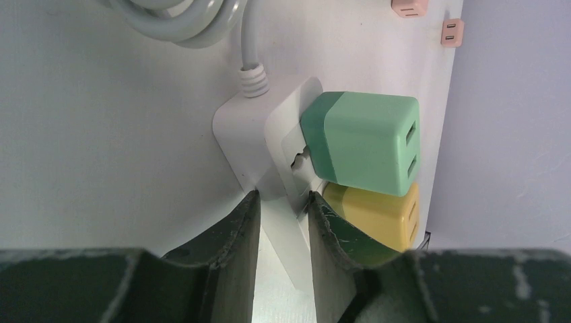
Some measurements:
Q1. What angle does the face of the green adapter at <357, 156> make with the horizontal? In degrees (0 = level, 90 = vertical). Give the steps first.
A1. Normal (right, down, forward): [-0.52, 0.61, -0.60]
Up: [0.80, 0.15, -0.58]
Result: 88°

